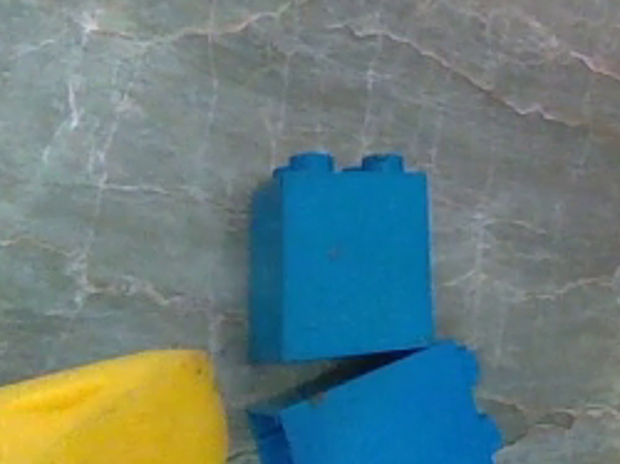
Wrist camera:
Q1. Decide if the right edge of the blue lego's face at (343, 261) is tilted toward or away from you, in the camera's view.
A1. Away

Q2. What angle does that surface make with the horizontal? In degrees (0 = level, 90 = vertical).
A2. 1°

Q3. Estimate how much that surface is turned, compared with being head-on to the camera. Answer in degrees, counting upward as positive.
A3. 6

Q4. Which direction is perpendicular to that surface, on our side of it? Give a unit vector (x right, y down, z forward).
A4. [0.24, -0.12, -0.96]

